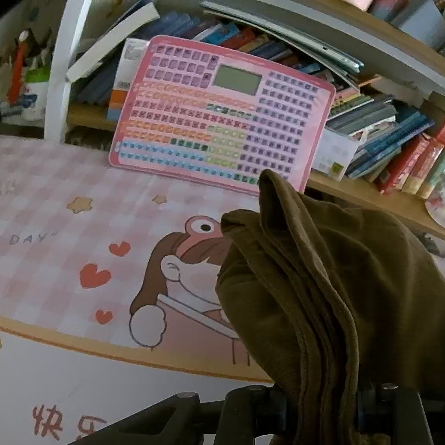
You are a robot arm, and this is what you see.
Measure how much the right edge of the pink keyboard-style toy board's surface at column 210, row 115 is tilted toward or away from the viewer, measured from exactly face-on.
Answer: Away by 2 degrees.
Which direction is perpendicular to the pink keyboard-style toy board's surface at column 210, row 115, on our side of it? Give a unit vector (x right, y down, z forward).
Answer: (0.08, 0.15, -0.99)
